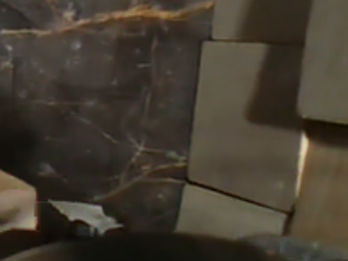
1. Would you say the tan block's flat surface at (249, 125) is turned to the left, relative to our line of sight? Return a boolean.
true
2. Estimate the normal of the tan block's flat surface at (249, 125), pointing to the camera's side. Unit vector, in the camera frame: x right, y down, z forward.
x=-0.81, y=-0.10, z=-0.57
